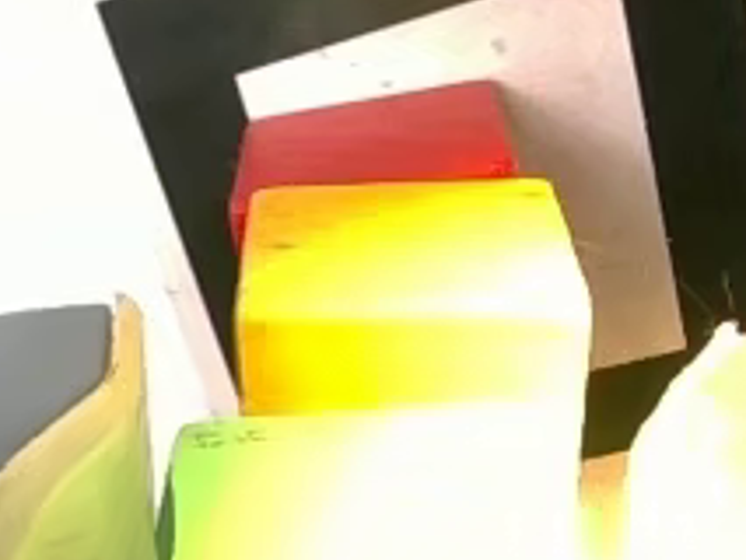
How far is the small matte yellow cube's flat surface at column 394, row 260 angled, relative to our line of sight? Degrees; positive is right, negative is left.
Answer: 0
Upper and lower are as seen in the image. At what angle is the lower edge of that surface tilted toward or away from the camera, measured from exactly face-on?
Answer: 64 degrees toward.
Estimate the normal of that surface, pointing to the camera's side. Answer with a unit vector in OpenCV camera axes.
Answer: x=0.00, y=-0.89, z=-0.45
